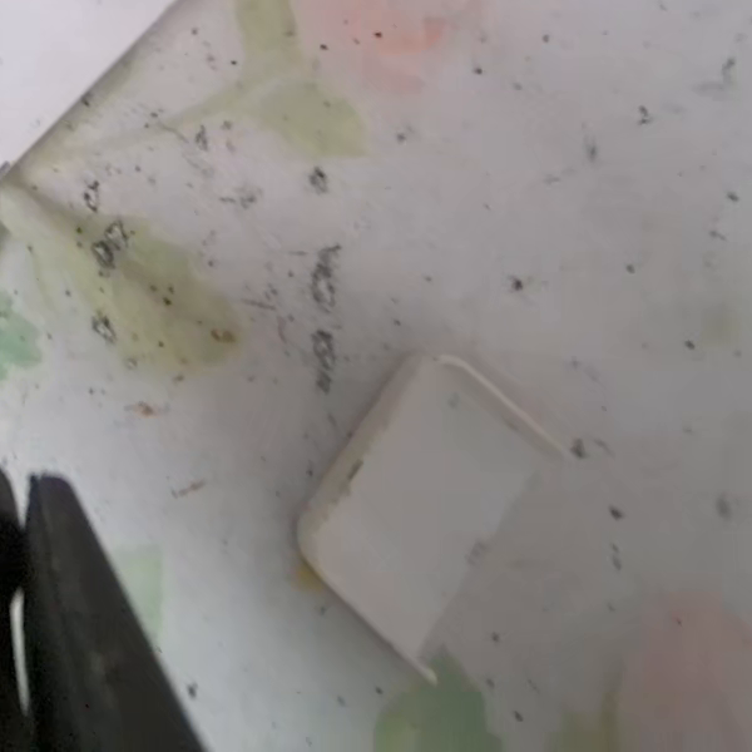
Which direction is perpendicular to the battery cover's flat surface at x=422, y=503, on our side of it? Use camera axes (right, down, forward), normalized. (0.48, 0.17, -0.86)
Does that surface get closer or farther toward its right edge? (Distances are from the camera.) farther
